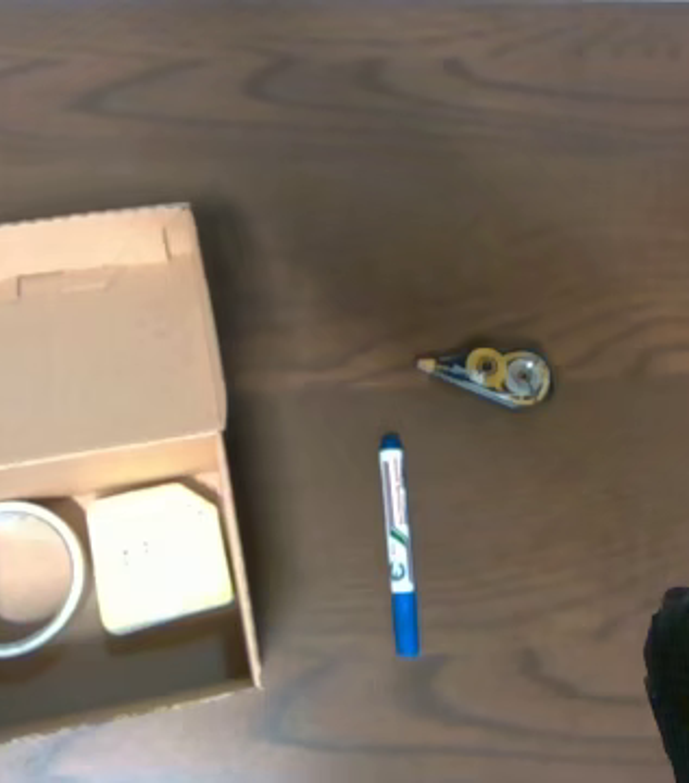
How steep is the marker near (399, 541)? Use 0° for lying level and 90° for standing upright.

5 deg.

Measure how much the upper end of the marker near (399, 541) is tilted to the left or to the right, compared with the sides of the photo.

To the left by 5 deg.

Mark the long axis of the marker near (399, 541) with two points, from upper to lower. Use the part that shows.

(389, 433) and (408, 656)

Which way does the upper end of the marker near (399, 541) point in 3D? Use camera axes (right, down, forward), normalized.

[-0.08, -0.98, 0.19]

